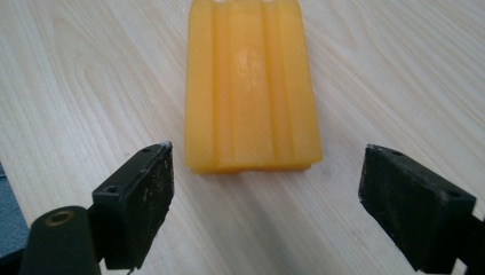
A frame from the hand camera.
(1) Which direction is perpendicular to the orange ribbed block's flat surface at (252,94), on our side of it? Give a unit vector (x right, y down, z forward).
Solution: x=0.03, y=-0.27, z=-0.96
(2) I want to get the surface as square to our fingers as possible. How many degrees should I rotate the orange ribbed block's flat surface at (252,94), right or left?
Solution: turn it 2 deg left
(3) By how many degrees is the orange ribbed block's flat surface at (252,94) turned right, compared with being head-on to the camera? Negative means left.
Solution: 4
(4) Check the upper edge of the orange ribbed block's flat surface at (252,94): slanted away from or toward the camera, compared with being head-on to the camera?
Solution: away from the camera
